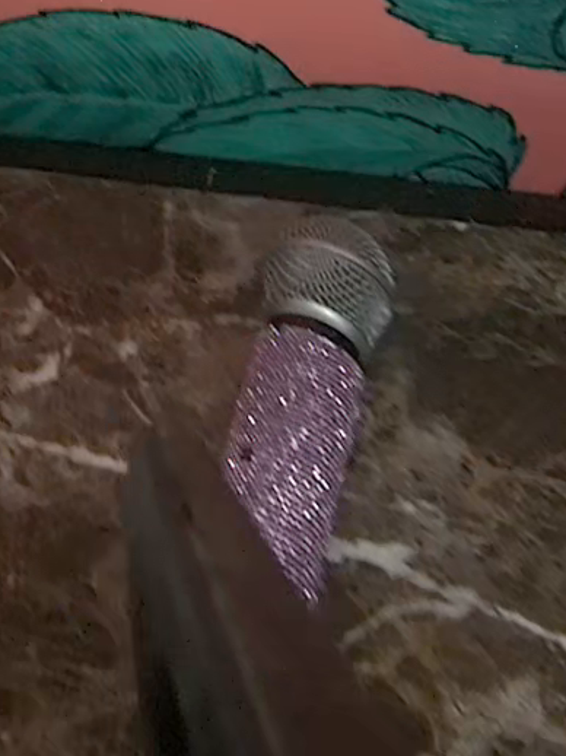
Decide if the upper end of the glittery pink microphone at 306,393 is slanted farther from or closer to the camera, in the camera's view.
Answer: farther from the camera
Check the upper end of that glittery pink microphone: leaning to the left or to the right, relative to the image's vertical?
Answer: to the right
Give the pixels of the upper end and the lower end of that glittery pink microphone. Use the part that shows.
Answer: 338,218 and 271,584
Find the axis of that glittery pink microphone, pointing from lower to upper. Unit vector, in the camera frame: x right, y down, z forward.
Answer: (0.24, -0.85, 0.47)
